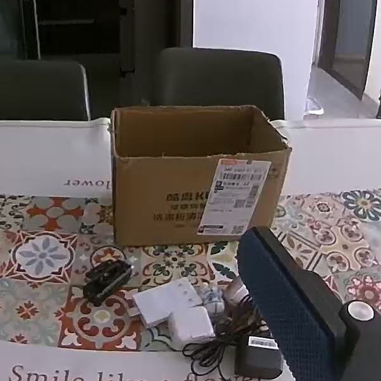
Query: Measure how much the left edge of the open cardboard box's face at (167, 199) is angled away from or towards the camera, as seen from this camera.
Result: 8 deg towards
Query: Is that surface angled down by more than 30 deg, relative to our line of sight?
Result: Yes
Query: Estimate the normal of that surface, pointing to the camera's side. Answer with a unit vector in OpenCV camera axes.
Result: (0.16, 0.60, -0.78)
